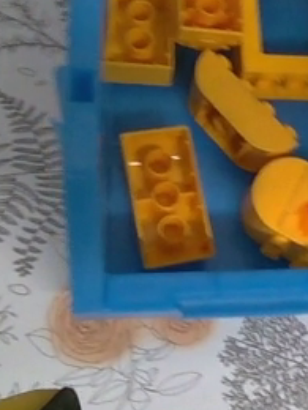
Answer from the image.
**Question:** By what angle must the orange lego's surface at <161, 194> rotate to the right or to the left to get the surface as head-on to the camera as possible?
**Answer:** turn it left by 7°

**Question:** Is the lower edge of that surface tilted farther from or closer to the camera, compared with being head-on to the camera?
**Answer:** closer

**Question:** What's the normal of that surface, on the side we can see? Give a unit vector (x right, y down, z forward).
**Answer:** x=0.11, y=-0.22, z=-0.97

